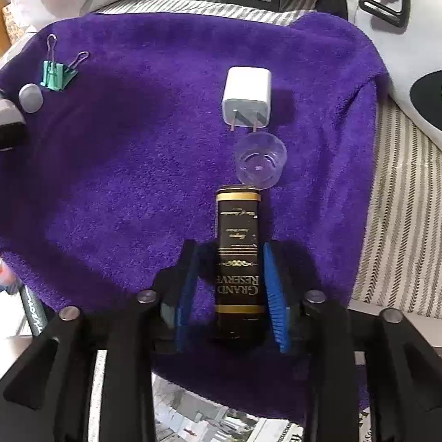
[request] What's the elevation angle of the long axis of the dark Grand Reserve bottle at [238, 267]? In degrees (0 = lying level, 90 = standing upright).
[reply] 0°
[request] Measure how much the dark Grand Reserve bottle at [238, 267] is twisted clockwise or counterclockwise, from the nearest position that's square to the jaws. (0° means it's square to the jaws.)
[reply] 2° CCW
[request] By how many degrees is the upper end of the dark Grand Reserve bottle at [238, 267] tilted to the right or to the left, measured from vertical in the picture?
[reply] 2° left
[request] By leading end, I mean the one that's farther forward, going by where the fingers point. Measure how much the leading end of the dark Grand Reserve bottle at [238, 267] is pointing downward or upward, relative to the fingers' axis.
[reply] 51° up
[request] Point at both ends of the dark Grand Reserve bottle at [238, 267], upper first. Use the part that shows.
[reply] [235, 185] and [241, 348]
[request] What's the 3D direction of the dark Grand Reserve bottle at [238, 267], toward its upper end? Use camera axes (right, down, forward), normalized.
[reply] (-0.02, -0.96, 0.26)
